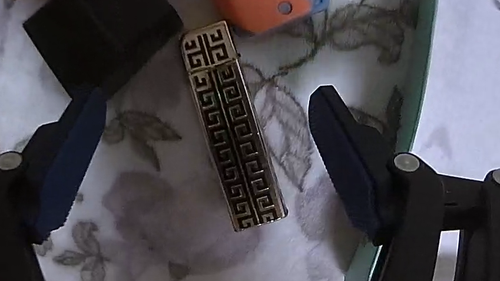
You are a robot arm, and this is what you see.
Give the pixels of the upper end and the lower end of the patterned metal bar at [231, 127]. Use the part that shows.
[201, 27] and [261, 226]
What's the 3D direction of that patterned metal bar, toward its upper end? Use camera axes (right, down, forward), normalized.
x=-0.29, y=-0.95, z=-0.13
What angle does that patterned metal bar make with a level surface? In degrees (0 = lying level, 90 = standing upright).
0°.
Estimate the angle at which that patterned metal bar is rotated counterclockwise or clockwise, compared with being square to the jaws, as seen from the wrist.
CCW by 19°.
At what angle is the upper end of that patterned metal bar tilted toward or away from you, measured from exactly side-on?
Toward by 5°.
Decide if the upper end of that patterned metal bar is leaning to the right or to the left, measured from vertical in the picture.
Left.
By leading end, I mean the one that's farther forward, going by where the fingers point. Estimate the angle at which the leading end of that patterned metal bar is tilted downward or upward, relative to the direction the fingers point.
Up by 57°.
